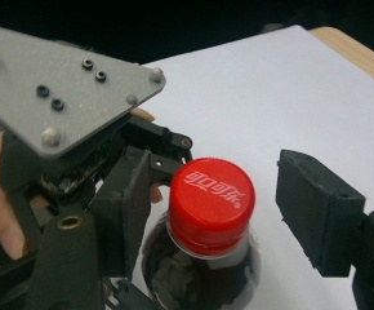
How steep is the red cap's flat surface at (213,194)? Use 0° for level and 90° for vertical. 1°
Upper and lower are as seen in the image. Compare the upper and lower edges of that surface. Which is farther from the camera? the upper edge
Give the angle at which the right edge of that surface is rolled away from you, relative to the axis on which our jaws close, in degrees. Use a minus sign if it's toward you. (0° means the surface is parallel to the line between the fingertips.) 0
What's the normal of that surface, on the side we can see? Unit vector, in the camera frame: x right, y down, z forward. [0.01, -0.63, -0.78]
